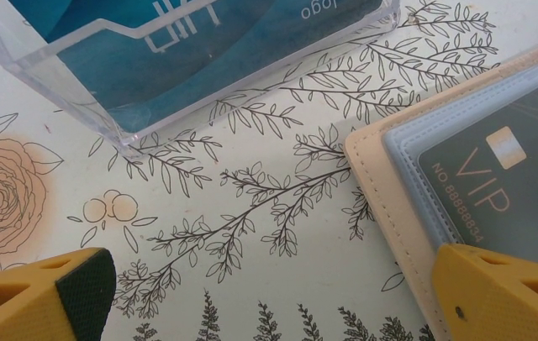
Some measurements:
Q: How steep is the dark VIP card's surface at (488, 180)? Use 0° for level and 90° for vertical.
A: 1°
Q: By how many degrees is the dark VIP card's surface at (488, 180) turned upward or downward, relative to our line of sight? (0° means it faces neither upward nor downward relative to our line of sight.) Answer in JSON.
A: {"direction": "up", "degrees": 1}
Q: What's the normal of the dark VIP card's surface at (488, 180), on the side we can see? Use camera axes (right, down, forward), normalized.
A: x=-0.03, y=-0.03, z=-1.00
